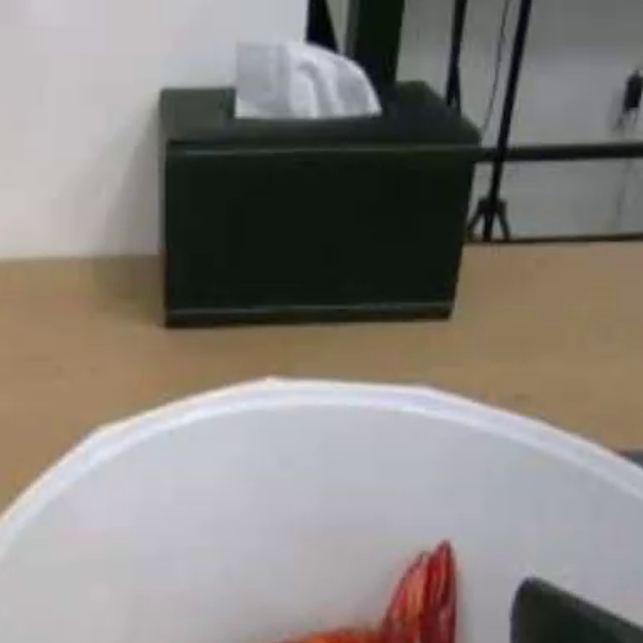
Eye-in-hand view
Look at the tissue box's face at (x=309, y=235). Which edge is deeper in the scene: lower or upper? the lower edge
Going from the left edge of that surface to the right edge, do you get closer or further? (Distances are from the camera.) further
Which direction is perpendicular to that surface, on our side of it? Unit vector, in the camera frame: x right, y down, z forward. [0.20, 0.40, -0.89]
